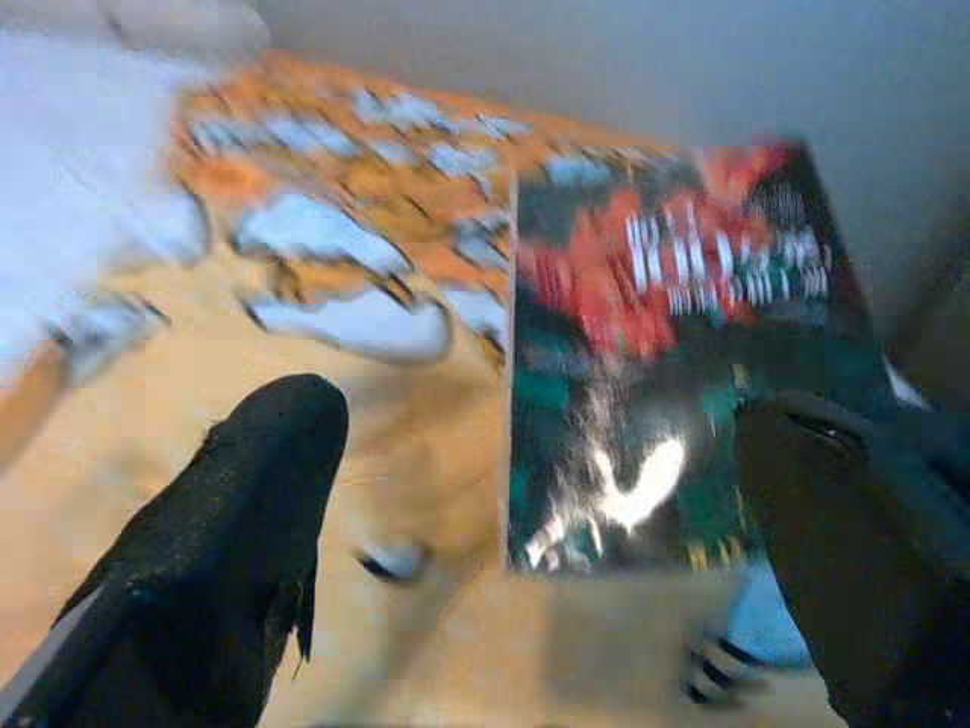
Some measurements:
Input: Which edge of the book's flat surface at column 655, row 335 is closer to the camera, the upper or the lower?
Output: lower
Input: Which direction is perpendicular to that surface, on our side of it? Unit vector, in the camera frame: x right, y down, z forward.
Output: [-0.17, -0.53, -0.83]
